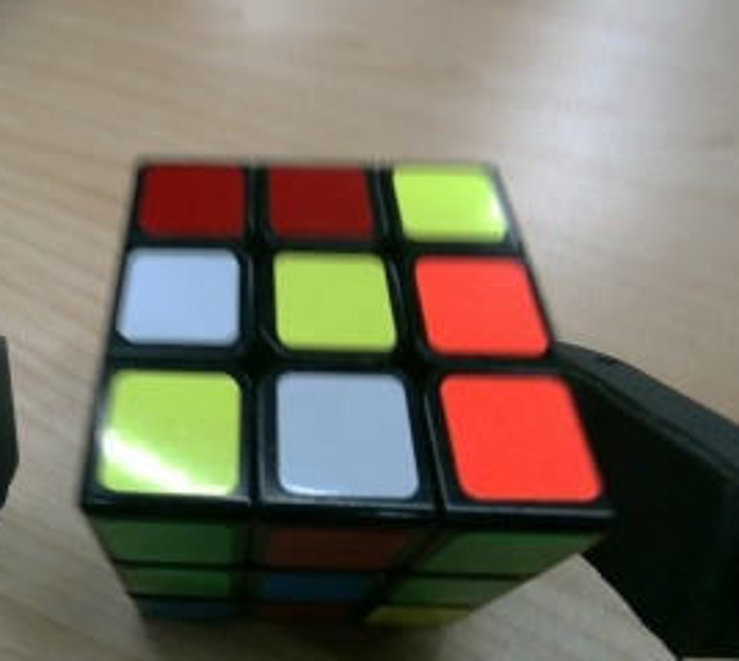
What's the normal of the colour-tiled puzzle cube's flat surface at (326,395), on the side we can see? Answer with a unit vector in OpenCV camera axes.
(0.20, -0.57, -0.80)

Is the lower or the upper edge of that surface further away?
upper

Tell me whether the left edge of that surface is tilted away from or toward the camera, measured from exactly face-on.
toward

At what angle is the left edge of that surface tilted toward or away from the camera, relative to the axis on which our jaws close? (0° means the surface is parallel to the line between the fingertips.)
1° away

